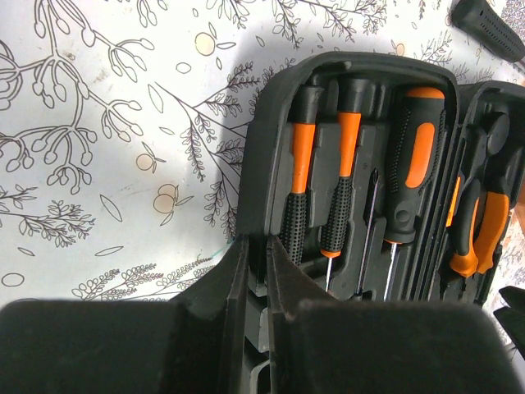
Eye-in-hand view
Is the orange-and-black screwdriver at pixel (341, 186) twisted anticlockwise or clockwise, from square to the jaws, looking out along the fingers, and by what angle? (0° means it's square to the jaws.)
5 deg clockwise.
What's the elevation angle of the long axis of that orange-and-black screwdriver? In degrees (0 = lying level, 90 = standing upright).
1 deg.
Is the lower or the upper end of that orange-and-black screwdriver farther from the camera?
Lower.
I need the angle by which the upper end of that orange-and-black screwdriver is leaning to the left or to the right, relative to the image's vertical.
8 deg right.
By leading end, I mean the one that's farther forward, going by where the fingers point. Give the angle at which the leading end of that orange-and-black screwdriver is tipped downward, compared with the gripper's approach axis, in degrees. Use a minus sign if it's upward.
-56
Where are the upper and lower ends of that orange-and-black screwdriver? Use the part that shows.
(357, 78) and (326, 290)
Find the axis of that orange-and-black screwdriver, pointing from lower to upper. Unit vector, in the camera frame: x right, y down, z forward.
(0.08, -0.96, -0.26)
